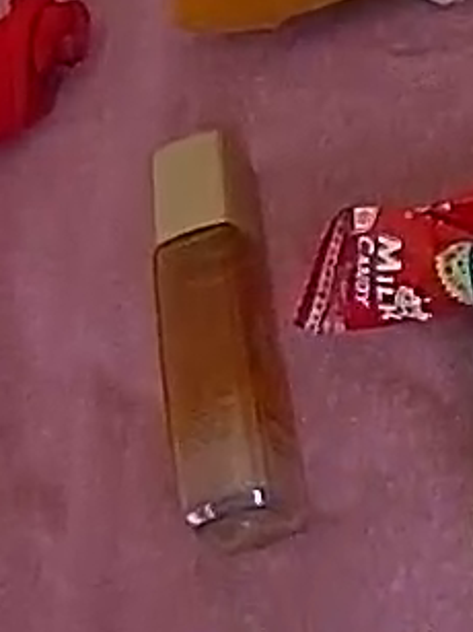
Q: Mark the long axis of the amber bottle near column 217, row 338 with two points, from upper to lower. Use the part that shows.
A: column 201, row 131 and column 244, row 544
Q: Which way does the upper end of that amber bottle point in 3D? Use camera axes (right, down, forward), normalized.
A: (-0.10, -0.86, 0.50)
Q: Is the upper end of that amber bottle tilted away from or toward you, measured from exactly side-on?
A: Away.
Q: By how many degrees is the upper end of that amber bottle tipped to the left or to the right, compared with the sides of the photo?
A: Left by 6 deg.
